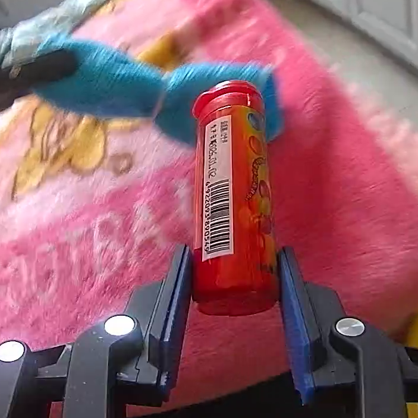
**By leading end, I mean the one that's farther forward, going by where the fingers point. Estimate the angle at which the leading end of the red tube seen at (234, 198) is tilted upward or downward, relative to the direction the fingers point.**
upward by 41°

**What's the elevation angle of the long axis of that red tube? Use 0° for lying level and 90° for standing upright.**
7°

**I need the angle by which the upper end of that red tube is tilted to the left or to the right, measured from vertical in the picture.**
to the left by 2°

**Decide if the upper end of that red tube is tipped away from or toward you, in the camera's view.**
away from me

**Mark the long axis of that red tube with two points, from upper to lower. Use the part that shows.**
(230, 80) and (238, 316)

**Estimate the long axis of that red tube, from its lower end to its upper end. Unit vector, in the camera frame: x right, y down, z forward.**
[0.00, -0.89, 0.46]

